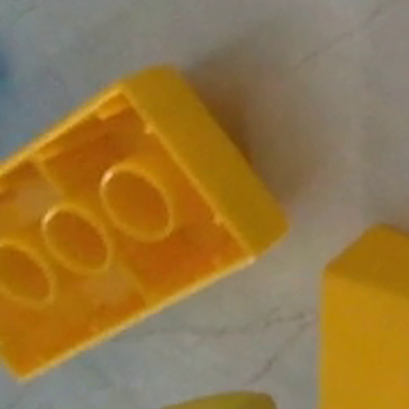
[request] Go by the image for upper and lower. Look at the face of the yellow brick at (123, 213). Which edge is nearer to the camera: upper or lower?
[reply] The upper edge
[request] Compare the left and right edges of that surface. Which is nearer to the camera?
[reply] The right edge
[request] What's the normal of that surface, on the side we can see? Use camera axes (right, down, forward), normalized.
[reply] x=-0.66, y=0.41, z=-0.63
